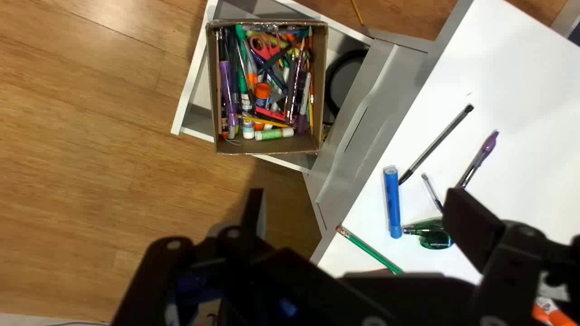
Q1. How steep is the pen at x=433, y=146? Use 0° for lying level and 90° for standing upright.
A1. 0°

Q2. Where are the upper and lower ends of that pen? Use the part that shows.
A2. x=471, y=105 and x=398, y=183

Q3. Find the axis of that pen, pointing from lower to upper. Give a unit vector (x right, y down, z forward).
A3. [0.59, -0.76, -0.28]

